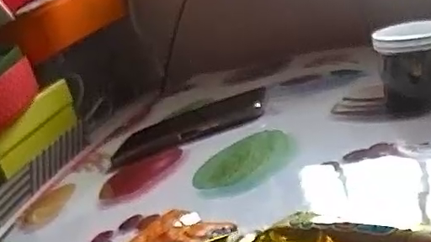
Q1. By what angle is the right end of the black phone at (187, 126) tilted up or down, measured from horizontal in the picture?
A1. 19 degrees up

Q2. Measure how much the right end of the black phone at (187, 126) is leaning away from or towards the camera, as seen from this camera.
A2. 20 degrees towards

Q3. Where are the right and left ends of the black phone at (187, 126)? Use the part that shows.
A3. (268, 101) and (107, 157)

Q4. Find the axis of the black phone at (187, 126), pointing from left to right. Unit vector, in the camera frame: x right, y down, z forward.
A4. (0.92, -0.26, -0.28)

